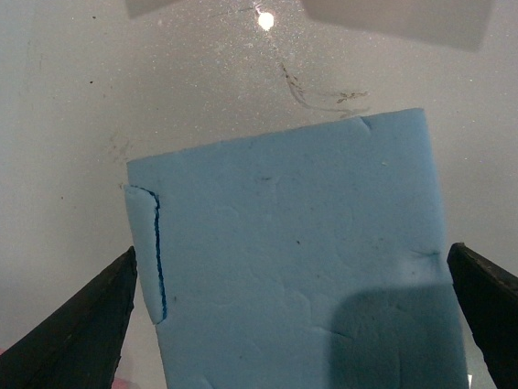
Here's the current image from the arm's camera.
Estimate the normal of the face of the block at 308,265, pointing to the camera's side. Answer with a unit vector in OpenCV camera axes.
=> (-0.04, 0.01, -1.00)
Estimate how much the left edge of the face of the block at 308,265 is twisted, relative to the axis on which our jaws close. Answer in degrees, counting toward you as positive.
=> -5
